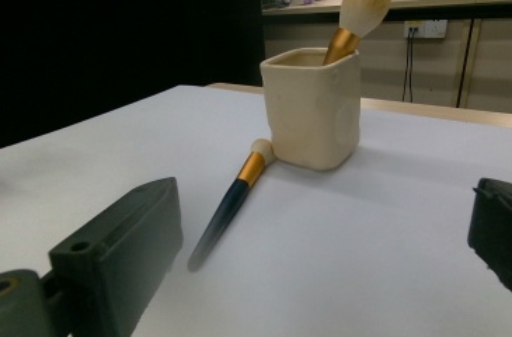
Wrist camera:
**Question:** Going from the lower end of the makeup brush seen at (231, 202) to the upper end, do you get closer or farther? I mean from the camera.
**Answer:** farther

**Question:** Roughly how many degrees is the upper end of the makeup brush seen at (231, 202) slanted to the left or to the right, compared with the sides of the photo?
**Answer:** to the right by 33°

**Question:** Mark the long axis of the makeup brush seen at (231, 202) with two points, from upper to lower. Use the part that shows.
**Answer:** (270, 142) and (188, 269)

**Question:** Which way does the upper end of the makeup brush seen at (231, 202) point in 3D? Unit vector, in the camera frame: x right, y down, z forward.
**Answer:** (0.38, -0.60, 0.70)

